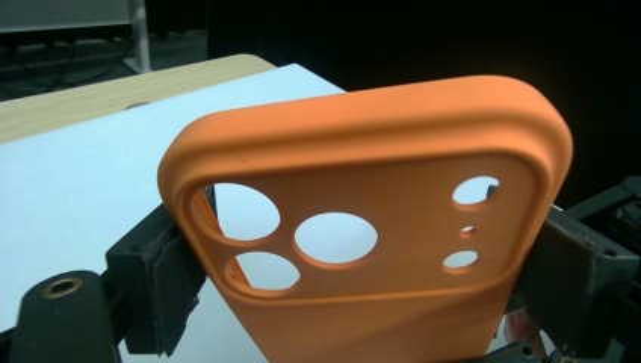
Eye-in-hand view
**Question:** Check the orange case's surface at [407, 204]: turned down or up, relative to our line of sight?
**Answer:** down

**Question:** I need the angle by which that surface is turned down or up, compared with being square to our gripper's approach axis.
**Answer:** 21° down

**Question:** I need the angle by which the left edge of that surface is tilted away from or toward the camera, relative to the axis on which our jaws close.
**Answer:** 2° away from the camera

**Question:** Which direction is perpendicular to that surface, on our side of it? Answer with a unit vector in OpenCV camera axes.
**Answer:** (-0.03, 0.62, -0.78)

